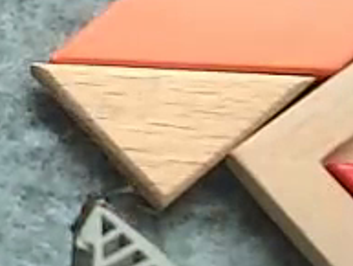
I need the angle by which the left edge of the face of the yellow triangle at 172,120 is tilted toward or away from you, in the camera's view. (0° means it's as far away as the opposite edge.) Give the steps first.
Normal (right, down, forward): (0.10, -0.30, -0.95)
Result: Toward by 6 degrees.
